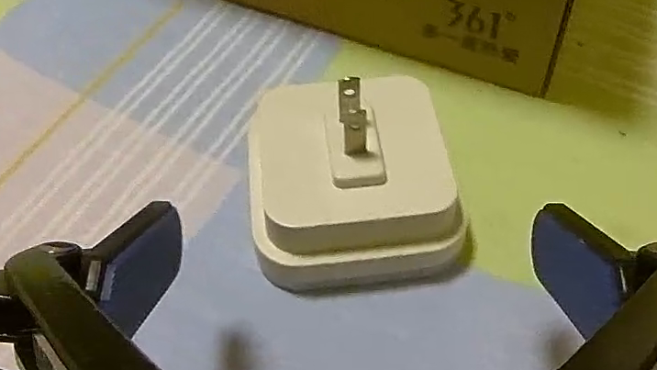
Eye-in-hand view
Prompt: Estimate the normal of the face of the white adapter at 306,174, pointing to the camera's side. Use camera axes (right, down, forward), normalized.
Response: (-0.03, -0.59, -0.81)

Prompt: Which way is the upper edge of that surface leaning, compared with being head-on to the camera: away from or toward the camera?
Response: away

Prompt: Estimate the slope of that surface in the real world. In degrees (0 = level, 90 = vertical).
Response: 2°

